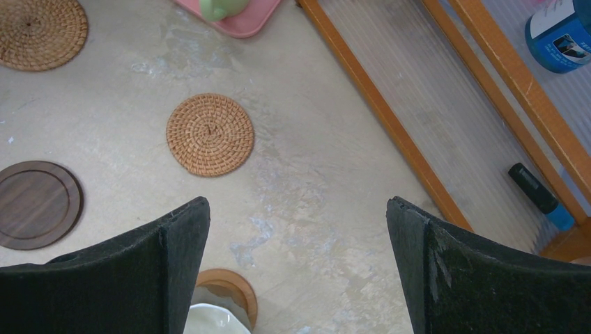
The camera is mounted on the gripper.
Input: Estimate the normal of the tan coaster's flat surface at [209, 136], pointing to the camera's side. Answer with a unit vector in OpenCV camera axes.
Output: (0.17, -0.19, -0.97)
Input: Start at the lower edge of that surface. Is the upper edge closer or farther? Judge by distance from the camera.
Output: farther
